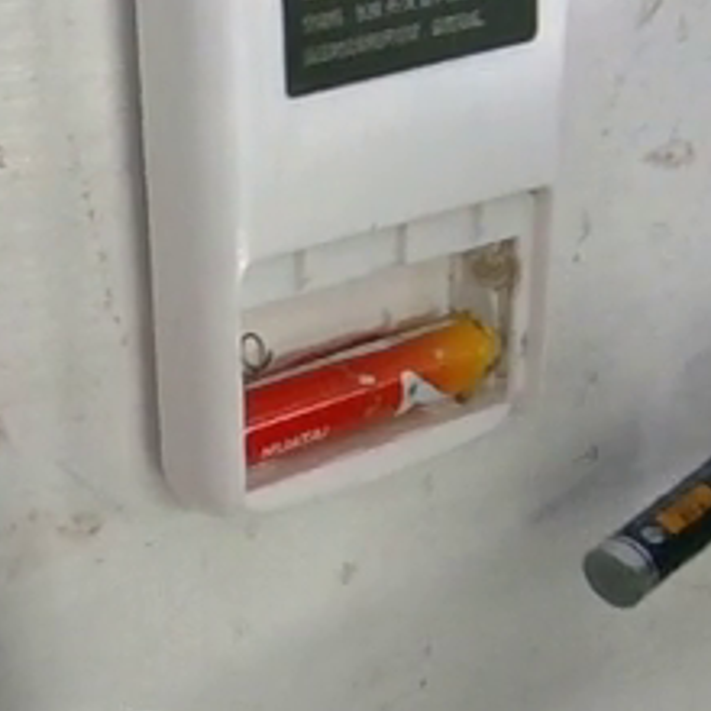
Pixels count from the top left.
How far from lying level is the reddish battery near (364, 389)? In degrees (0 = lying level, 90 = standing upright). 1 degree
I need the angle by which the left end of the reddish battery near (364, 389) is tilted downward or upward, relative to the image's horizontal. 18 degrees down
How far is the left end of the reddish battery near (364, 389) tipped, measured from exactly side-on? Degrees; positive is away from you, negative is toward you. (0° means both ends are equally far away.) -42
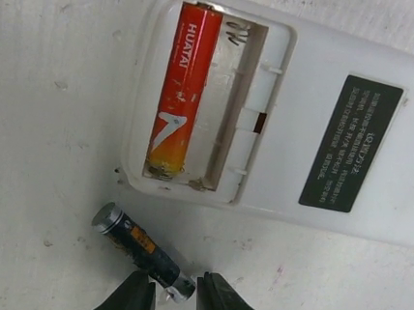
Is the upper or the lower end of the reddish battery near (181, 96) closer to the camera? upper
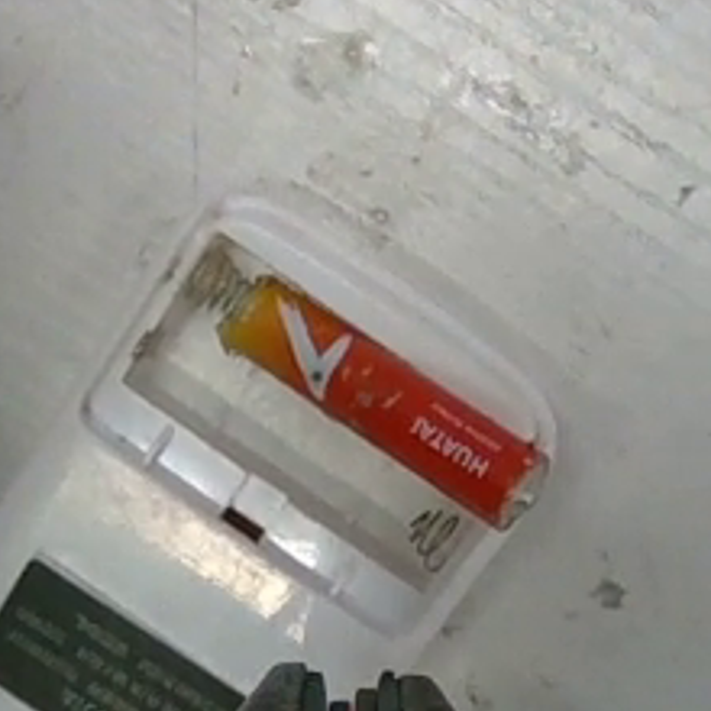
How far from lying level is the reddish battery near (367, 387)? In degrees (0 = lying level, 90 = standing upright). 12 degrees
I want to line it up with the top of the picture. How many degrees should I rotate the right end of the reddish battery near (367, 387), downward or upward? turn it 34 degrees up
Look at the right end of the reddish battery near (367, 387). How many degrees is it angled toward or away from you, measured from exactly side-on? 15 degrees toward
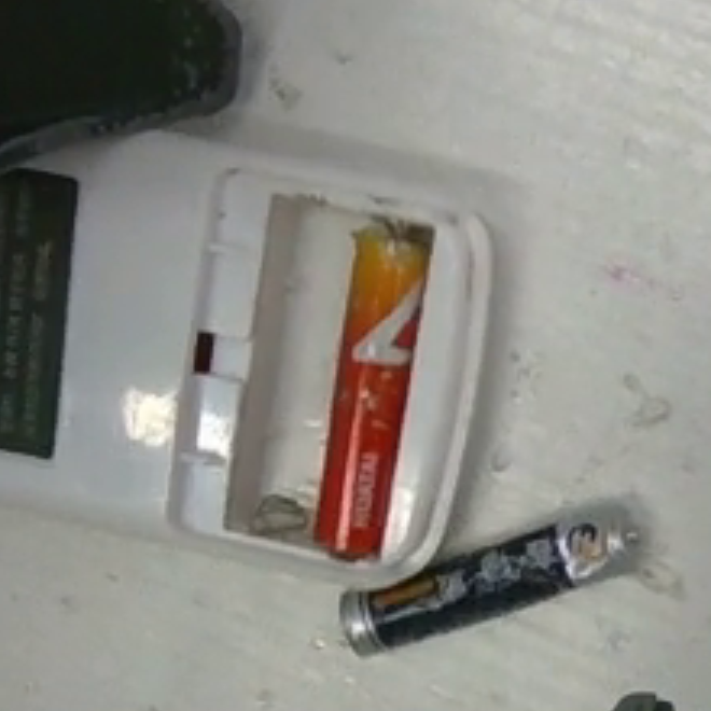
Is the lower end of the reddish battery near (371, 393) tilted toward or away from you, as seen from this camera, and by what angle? 3 degrees away
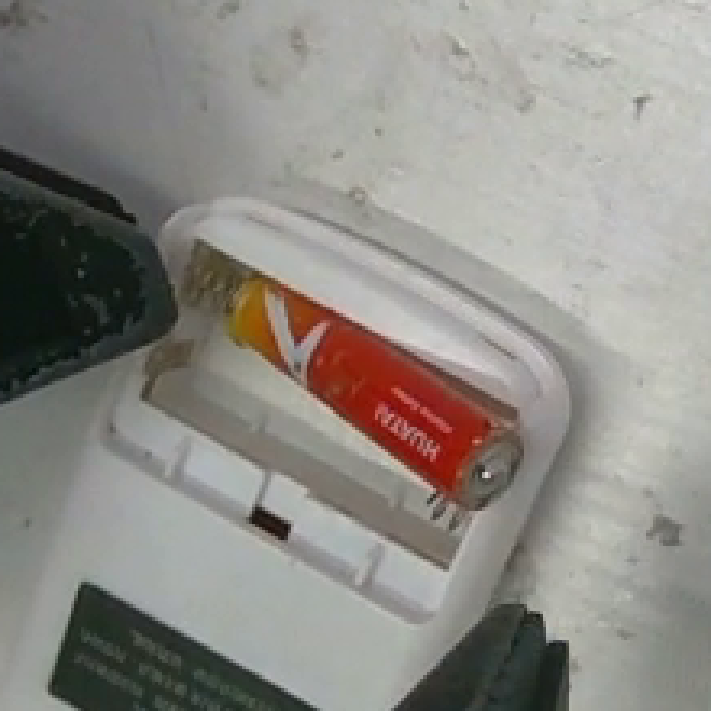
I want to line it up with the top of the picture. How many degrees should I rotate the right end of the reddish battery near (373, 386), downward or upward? turn it 33 degrees up
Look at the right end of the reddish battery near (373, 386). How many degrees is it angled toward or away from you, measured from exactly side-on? 38 degrees toward
